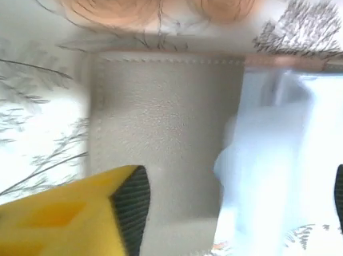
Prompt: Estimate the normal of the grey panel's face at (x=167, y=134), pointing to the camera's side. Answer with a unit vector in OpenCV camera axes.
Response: [0.18, 0.50, -0.85]

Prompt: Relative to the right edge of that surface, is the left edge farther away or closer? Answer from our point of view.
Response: closer

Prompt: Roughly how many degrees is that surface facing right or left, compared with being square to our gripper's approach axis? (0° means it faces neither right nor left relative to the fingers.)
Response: right by 21 degrees

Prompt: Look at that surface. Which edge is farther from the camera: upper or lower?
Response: the lower edge

